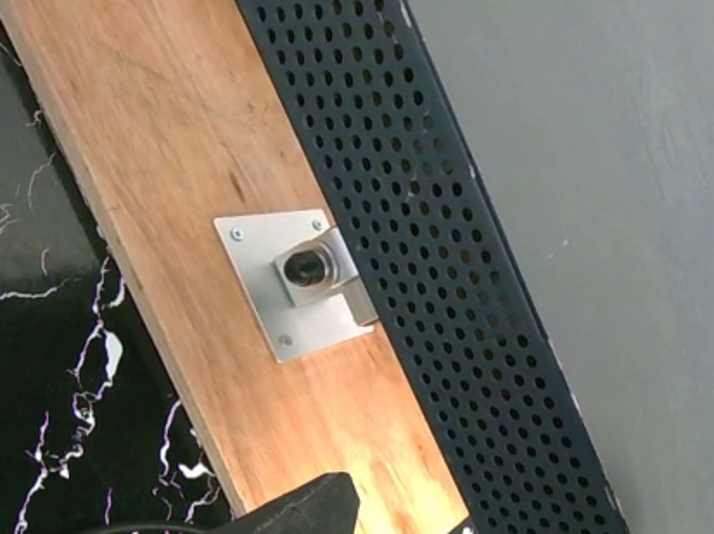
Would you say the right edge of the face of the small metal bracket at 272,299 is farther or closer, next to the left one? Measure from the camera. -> Farther
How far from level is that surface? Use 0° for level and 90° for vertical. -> 3°
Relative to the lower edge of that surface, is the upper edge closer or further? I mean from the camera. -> Further
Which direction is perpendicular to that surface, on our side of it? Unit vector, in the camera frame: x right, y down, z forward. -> [0.67, -0.37, -0.65]
